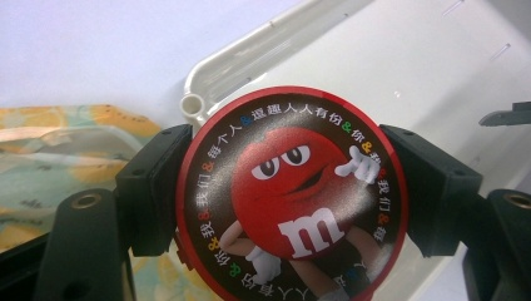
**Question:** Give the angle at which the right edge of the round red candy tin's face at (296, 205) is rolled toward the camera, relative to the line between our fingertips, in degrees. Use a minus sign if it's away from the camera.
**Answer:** -2

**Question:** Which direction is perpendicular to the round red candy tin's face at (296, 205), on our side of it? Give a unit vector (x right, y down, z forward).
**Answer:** (0.04, -0.13, -0.99)

